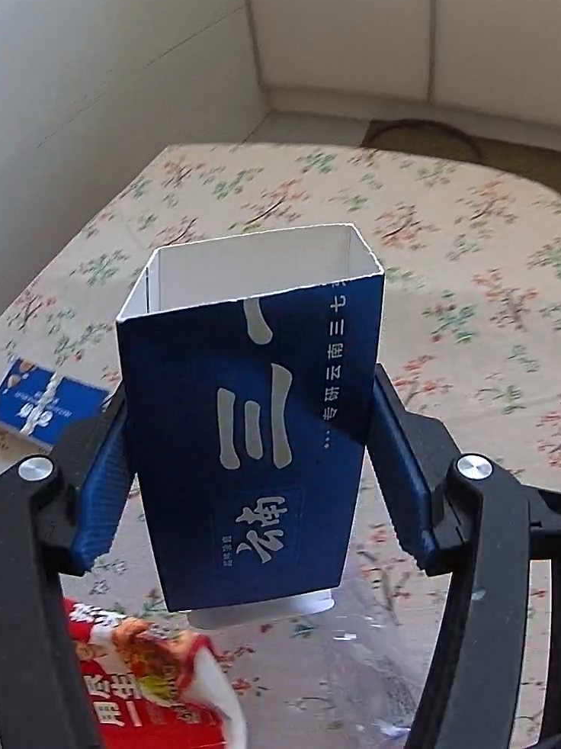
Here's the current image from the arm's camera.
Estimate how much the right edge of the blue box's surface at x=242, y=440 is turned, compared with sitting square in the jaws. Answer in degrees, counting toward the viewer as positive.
-9
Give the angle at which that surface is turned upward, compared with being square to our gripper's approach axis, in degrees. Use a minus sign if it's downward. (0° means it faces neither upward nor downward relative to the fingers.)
1
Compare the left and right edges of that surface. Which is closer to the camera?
The left edge
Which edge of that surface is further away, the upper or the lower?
The lower edge
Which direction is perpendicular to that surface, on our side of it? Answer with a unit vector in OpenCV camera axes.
[0.21, 0.46, -0.86]
